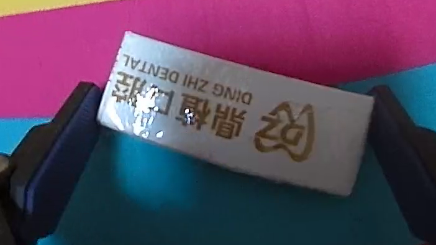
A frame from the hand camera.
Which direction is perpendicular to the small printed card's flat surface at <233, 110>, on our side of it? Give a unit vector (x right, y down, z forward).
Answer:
x=-0.09, y=-0.03, z=-1.00
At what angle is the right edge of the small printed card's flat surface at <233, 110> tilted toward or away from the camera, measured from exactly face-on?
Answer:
3° toward the camera
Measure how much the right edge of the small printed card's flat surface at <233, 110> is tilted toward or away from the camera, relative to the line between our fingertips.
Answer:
3° toward the camera
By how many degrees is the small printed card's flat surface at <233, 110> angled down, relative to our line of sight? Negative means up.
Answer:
-3
